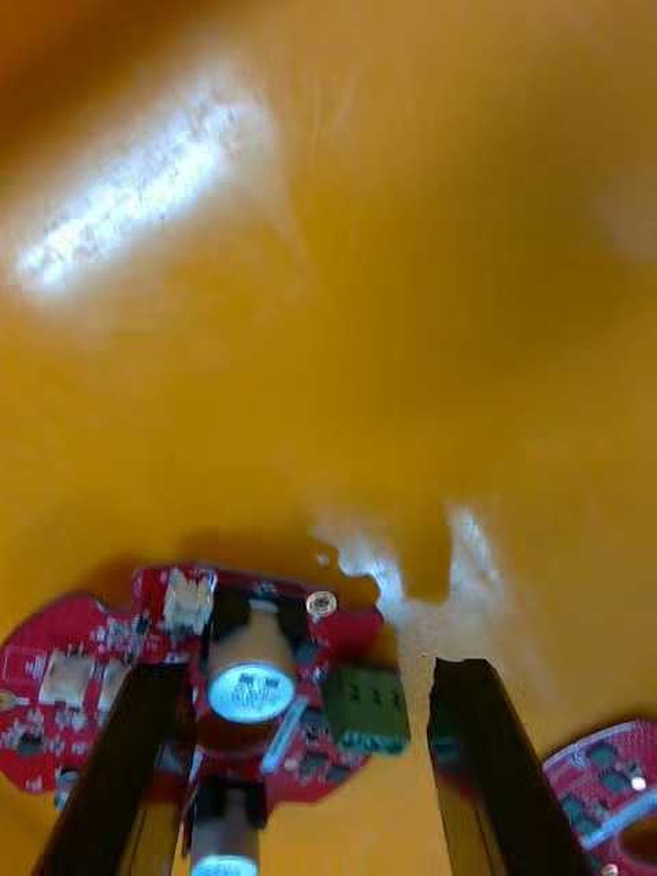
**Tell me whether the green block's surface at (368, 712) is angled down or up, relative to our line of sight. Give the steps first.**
Normal (right, down, forward): (0.37, -0.70, -0.61)
Result: up

